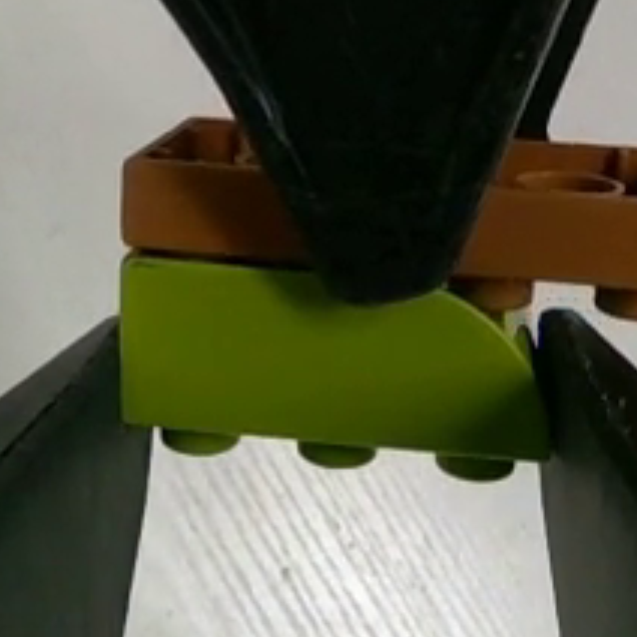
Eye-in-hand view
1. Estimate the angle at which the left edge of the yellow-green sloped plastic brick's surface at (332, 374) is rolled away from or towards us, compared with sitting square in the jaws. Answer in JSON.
{"direction": "away", "degrees": 3}
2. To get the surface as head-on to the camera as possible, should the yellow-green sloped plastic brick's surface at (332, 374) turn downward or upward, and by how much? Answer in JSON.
{"turn": "up", "degrees": 26}
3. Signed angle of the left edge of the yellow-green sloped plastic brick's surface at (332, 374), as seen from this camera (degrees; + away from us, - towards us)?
6
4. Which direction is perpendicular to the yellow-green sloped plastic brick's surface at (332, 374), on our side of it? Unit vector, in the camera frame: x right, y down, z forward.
x=-0.10, y=0.40, z=-0.91
